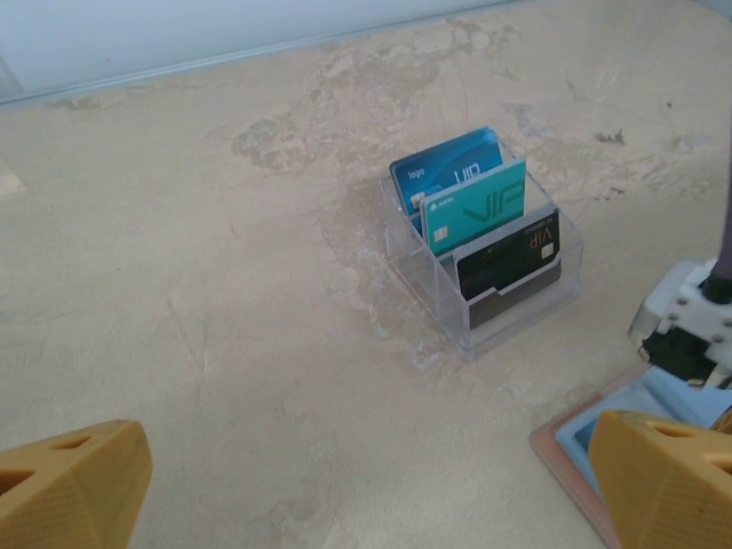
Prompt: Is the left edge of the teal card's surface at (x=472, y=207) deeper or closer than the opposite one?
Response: closer

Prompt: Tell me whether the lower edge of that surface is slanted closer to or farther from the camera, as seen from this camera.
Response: farther from the camera

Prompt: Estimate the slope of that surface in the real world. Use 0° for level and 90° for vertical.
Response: 68 degrees

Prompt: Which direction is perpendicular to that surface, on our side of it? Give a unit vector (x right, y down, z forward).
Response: [0.49, 0.44, -0.75]

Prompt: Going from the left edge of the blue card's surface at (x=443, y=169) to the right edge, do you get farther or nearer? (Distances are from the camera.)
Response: farther

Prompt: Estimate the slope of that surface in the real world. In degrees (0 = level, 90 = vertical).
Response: 45 degrees

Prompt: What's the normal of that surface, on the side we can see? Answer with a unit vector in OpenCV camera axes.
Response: [0.39, 0.10, -0.91]

